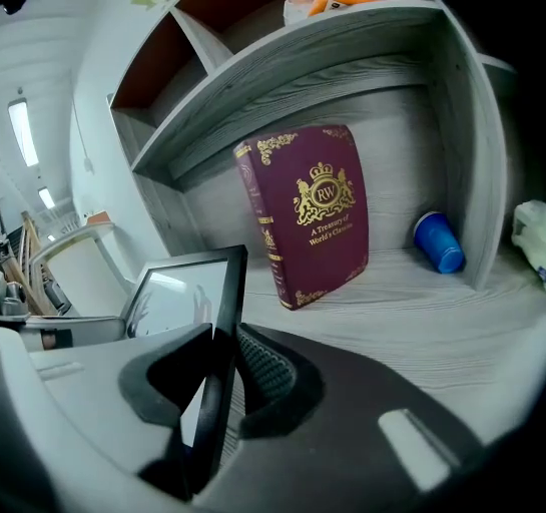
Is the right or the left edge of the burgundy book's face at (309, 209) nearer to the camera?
the left edge
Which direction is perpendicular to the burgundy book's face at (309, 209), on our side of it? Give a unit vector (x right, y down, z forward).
(0.39, 0.32, -0.86)
